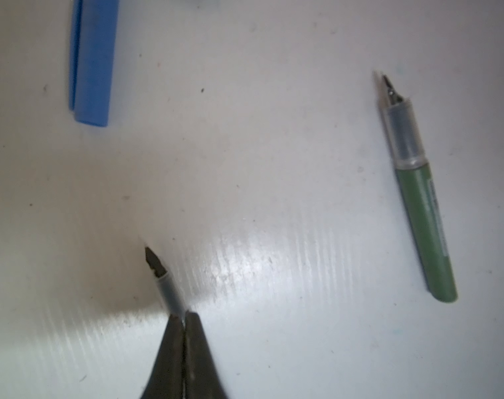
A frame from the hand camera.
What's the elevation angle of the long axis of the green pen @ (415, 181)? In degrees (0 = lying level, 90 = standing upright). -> 0 degrees
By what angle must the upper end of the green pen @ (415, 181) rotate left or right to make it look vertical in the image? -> turn it right by 14 degrees
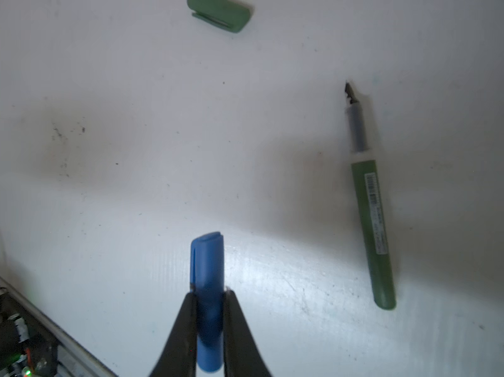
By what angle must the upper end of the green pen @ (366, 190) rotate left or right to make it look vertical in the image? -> turn it right by 9 degrees
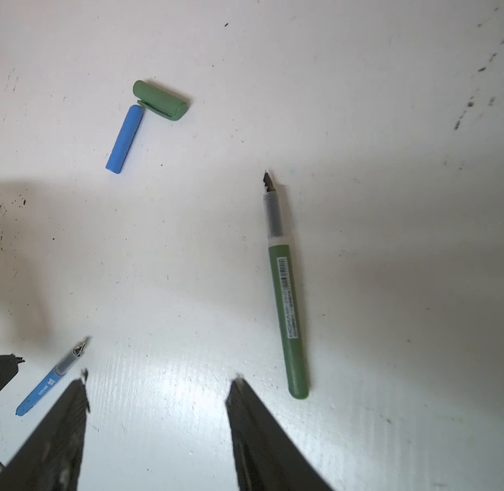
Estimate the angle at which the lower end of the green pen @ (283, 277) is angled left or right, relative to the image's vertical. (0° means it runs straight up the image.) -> right by 8 degrees
